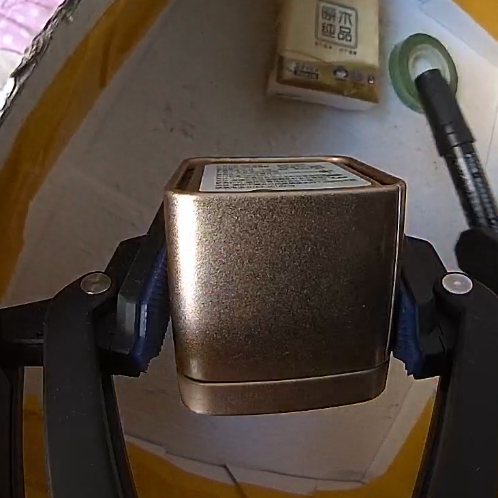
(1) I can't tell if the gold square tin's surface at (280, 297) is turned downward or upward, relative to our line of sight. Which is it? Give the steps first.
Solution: Normal (right, down, forward): (0.07, 0.31, -0.95)
Result: Downward.
